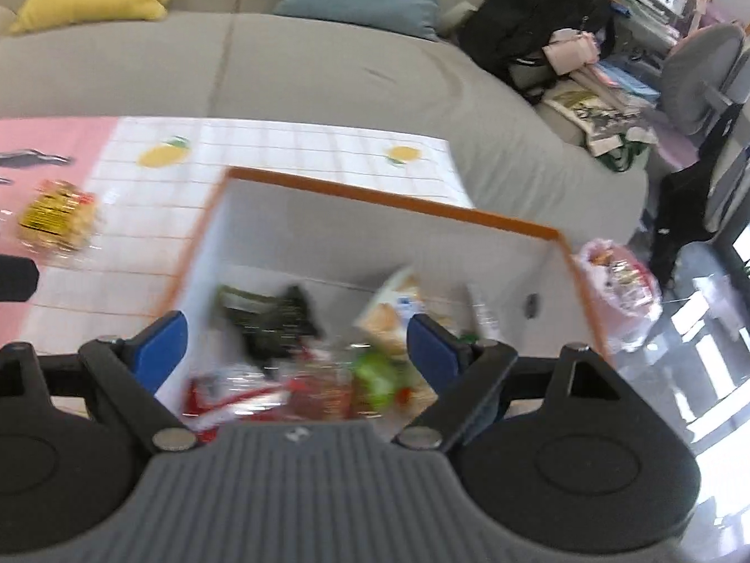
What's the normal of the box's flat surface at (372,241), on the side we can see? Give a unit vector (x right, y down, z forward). x=-0.01, y=0.76, z=-0.64
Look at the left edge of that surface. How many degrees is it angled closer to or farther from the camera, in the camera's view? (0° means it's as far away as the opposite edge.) 1° farther from the camera
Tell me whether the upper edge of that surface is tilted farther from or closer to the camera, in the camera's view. Closer to the camera
